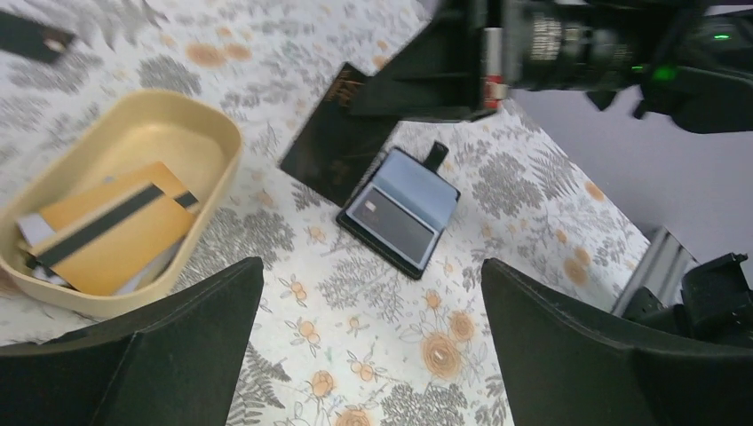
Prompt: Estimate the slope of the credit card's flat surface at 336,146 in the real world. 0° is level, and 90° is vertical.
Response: 46°

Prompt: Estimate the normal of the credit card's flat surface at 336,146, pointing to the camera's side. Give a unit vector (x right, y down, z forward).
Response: [0.04, 0.09, -0.99]

